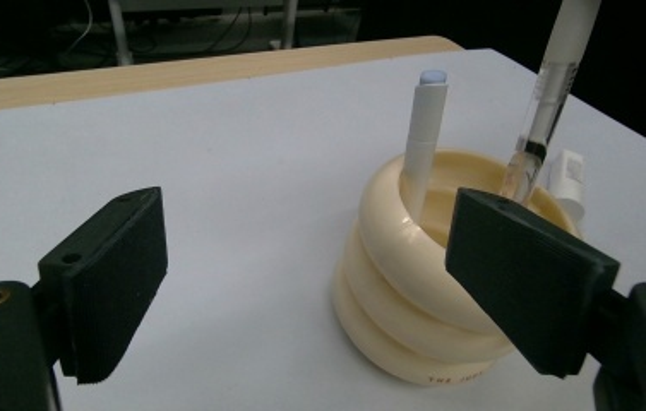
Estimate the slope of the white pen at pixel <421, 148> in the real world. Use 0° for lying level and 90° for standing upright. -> 76°
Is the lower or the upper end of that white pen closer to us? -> upper
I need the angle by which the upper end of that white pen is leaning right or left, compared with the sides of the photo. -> 9° right
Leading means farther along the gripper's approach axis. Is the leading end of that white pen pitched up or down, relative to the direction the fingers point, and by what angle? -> 69° down
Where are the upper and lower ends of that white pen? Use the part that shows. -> <434, 70> and <409, 220>
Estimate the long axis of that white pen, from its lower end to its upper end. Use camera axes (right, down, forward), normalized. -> (-0.02, -0.77, -0.63)
